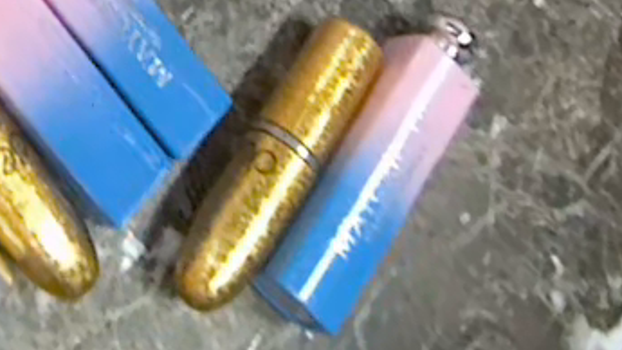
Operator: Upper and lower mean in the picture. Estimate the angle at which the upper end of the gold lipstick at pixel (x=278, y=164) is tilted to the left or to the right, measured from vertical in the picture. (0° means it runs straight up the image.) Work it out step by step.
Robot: Ends: upper (x=360, y=27); lower (x=193, y=306)
Result: right by 31 deg
